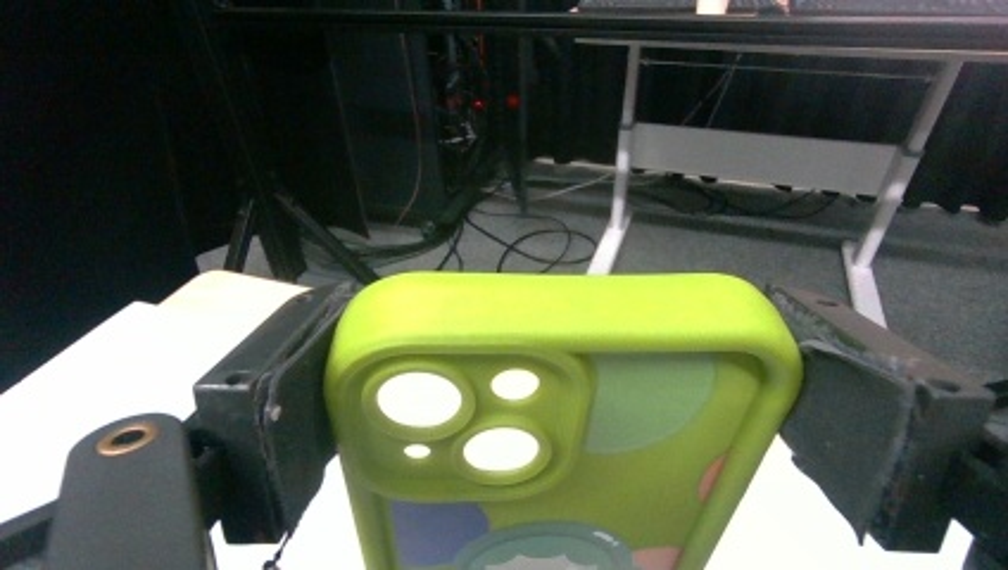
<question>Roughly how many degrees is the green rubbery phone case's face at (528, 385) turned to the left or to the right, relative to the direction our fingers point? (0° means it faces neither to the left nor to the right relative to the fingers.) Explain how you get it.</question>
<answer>Normal (right, down, forward): x=0.06, y=0.51, z=-0.86
Fingers: x=-0.01, y=-0.31, z=0.95
Result: 3° to the right</answer>
